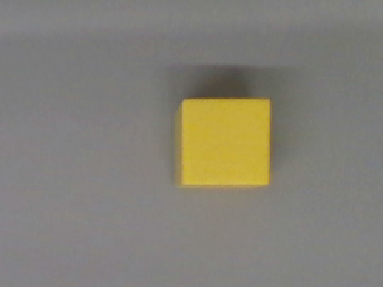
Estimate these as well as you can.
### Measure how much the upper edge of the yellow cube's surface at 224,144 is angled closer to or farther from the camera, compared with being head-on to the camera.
farther by 2°

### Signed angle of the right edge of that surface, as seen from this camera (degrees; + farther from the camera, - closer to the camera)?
9

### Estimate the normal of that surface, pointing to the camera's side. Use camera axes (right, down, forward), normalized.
x=0.12, y=-0.03, z=-0.99

